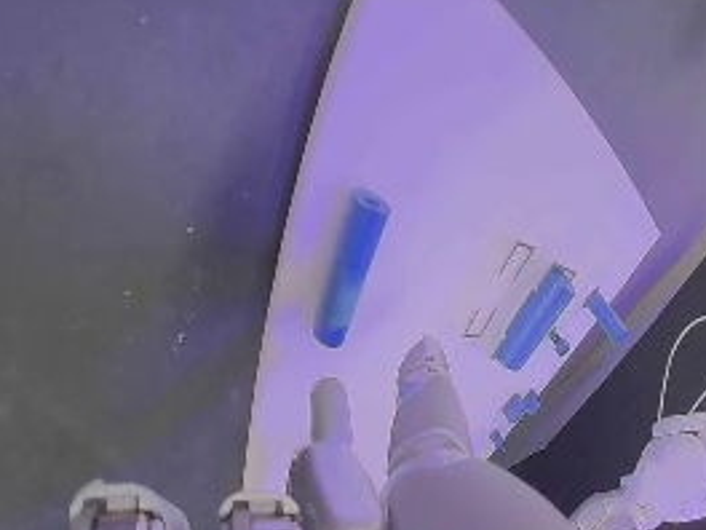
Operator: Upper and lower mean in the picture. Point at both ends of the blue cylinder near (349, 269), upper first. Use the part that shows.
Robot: (374, 193) and (326, 346)
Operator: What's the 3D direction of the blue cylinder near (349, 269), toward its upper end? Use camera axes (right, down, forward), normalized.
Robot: x=0.33, y=-0.85, z=-0.42
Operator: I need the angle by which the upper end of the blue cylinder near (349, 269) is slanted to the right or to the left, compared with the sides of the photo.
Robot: Right by 17 degrees
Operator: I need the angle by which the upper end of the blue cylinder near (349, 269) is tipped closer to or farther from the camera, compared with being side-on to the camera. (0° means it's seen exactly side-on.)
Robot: Closer by 26 degrees
